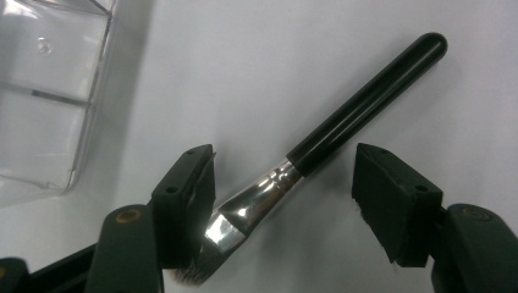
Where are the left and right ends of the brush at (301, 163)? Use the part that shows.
(175, 279) and (439, 35)
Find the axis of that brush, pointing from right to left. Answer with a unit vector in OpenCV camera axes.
x=-0.73, y=0.68, z=0.05
